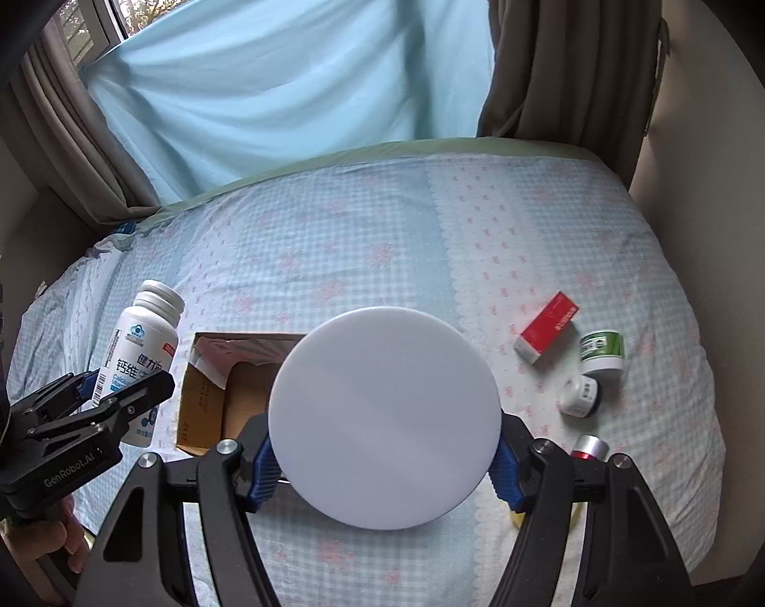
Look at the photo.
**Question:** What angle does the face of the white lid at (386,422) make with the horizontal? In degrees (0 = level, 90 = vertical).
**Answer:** 16 degrees

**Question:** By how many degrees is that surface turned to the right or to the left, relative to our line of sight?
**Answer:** 2 degrees to the right

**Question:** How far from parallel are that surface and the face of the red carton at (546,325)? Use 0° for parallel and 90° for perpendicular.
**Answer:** 17 degrees

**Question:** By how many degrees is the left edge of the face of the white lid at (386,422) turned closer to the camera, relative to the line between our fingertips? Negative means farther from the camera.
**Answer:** 1

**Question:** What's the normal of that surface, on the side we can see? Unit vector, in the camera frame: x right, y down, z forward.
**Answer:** [0.02, -0.26, -0.96]

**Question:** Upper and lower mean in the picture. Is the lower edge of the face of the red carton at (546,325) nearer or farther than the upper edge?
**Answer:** nearer

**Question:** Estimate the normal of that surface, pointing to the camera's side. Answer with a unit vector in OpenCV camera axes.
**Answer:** [-0.19, -0.46, -0.87]

